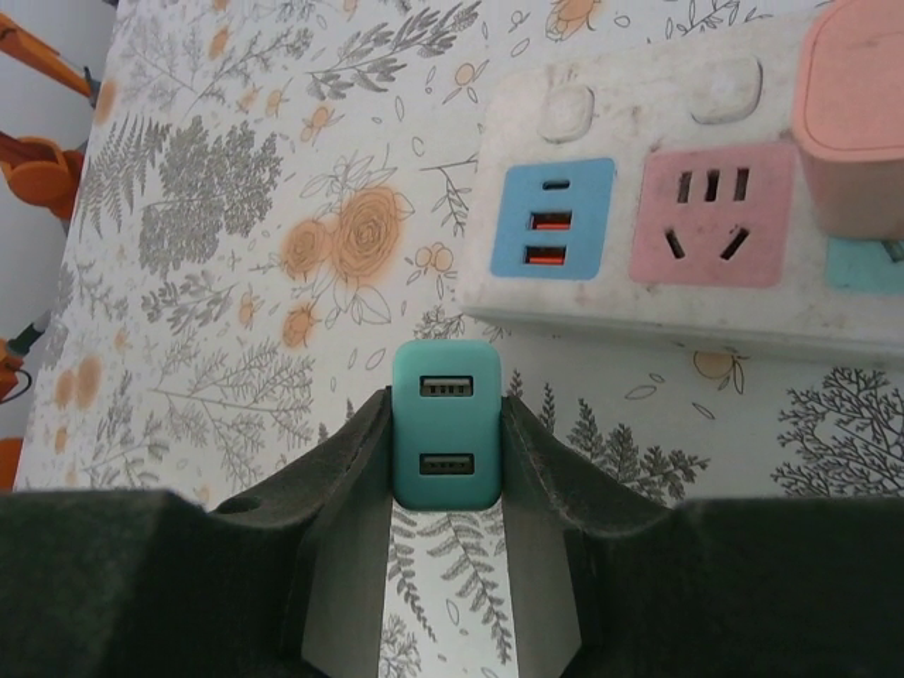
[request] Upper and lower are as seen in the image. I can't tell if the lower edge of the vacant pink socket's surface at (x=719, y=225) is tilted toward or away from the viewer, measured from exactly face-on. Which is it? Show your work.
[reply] Normal (right, down, forward): (-0.59, -0.15, -0.79)
Result: toward
